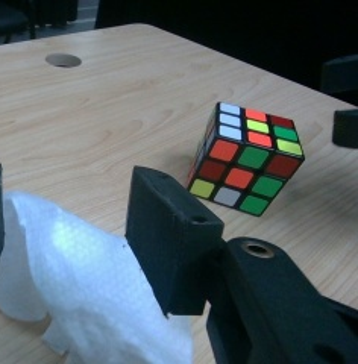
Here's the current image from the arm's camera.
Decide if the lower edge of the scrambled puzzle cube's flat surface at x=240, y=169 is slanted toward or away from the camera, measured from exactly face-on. Away
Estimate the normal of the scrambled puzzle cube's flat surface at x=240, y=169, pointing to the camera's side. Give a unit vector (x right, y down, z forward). [-0.07, 0.60, -0.80]
